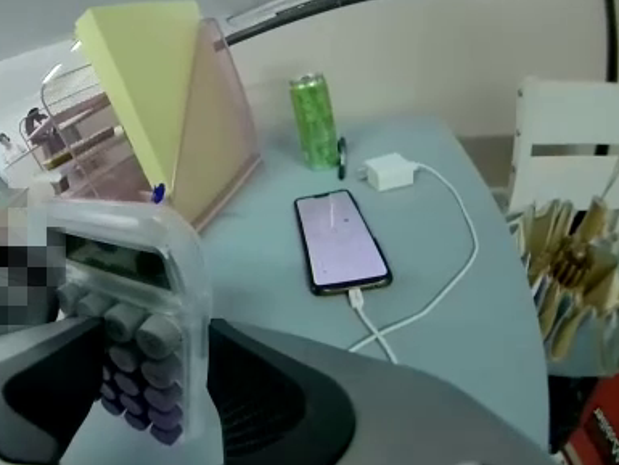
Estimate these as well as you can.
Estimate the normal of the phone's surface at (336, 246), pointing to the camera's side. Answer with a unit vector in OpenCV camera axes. [-0.07, -0.75, -0.66]
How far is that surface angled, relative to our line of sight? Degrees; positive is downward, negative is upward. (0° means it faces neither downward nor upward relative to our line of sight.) -46
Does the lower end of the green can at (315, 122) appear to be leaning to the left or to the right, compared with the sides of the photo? Right
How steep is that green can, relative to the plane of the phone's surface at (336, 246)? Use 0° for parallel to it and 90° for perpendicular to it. 88 degrees
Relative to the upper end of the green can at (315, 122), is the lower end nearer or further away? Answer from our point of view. Further away
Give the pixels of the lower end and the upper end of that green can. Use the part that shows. (322, 169) and (305, 74)
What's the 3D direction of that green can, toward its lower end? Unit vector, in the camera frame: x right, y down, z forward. [0.06, 0.72, 0.69]
